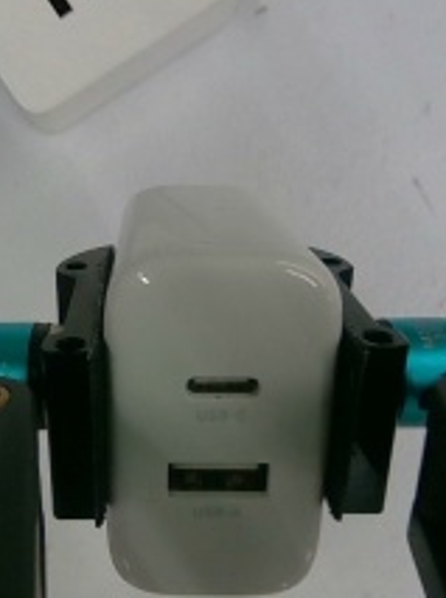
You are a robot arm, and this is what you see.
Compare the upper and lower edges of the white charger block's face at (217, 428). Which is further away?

The lower edge

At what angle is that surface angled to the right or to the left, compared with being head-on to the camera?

To the right by 7 degrees

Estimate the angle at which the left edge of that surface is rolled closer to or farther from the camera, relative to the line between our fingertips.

Farther from the camera by 1 degree

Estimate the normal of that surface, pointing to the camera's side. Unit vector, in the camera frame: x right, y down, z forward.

(0.12, 0.32, -0.94)

